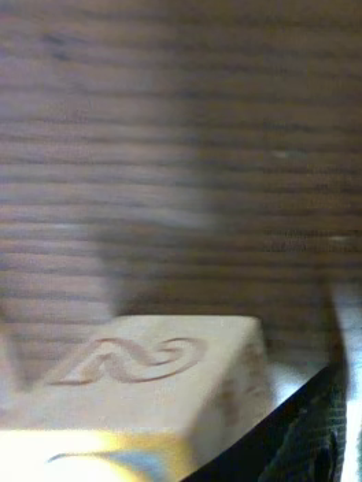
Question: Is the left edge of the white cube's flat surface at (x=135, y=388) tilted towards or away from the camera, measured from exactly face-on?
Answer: Away.

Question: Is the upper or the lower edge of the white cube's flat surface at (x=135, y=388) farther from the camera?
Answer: Upper.

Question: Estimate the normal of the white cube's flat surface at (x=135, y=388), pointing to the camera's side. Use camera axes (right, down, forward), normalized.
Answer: [-0.18, -0.91, -0.37]

